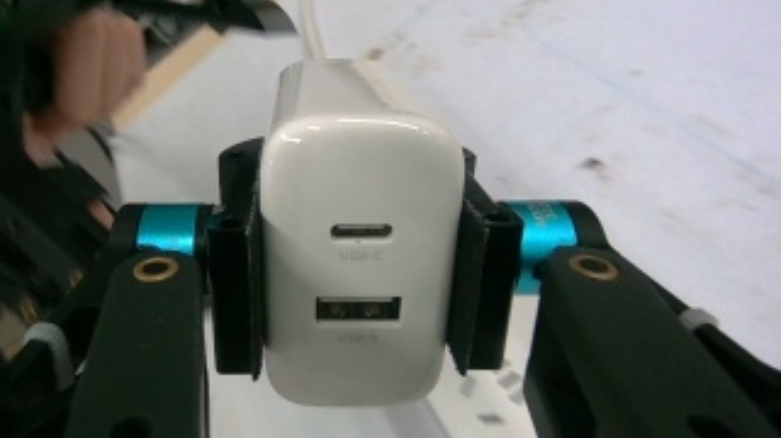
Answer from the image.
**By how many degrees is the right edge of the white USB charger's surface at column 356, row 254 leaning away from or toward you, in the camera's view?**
9° away

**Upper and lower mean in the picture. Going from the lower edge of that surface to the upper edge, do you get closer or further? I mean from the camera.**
Closer

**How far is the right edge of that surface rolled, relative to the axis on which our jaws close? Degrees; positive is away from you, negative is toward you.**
1

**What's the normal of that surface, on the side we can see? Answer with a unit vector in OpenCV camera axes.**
x=0.20, y=0.39, z=-0.90

